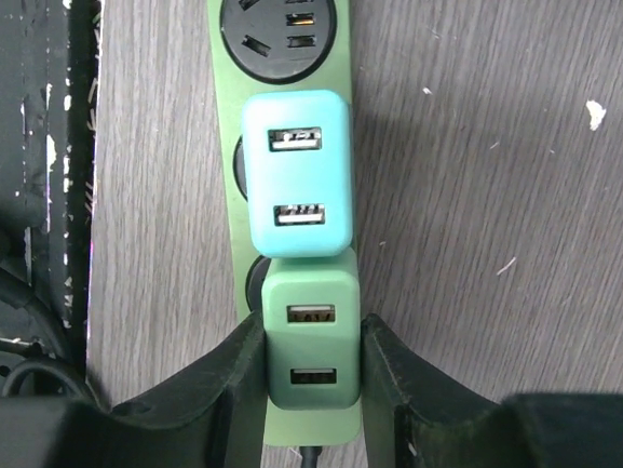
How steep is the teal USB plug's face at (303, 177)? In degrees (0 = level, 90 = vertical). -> 3 deg
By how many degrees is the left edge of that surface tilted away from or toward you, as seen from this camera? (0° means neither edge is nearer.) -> Away by 4 deg
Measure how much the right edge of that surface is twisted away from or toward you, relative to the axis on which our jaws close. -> Toward by 2 deg
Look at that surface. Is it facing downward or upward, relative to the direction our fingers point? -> Up
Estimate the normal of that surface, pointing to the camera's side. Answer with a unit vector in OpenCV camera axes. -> x=-0.06, y=0.18, z=-0.98
